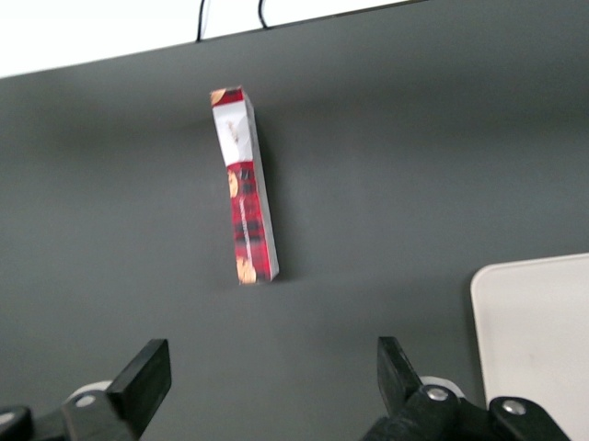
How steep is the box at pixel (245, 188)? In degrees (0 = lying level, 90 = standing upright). 2 degrees
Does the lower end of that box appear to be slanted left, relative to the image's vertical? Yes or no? no
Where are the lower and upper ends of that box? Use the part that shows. (259, 282) and (230, 87)
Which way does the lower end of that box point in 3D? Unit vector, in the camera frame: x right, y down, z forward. x=0.15, y=0.99, z=-0.03
